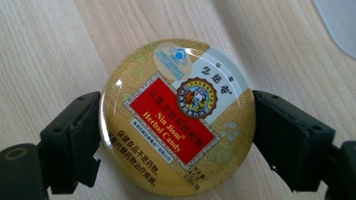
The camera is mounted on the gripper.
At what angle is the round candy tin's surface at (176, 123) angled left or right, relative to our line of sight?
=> 6 degrees right
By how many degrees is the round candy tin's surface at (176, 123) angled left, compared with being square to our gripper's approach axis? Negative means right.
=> -1
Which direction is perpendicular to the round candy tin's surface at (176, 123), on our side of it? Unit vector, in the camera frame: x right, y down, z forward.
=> (0.11, 0.04, -0.99)
